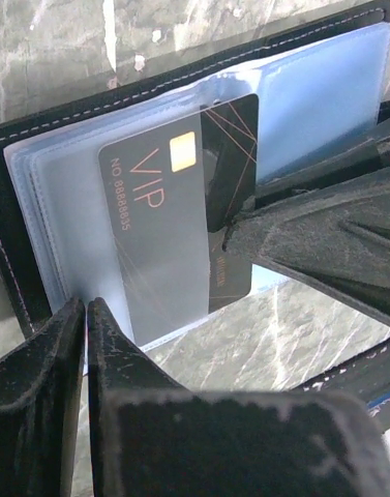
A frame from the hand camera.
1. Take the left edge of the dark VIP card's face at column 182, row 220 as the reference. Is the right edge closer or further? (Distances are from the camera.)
further
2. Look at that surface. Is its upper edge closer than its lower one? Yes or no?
yes
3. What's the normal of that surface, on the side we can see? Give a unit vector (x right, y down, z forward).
x=0.57, y=0.47, z=-0.67
